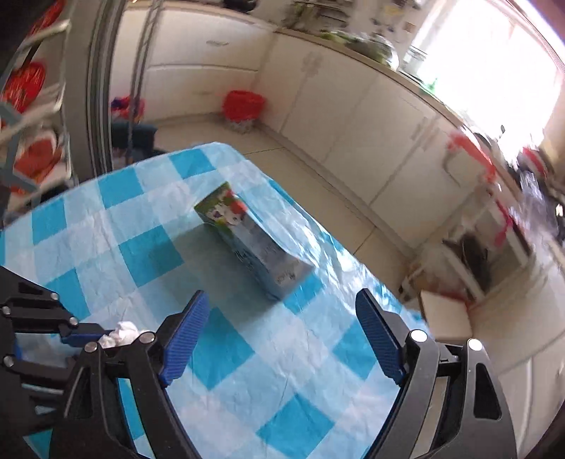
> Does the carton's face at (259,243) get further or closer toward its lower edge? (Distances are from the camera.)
closer
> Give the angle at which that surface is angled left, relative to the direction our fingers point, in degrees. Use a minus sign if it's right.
4
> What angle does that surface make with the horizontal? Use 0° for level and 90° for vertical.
37 deg
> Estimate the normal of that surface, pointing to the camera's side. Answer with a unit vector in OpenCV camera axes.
x=-0.06, y=-0.22, z=-0.97
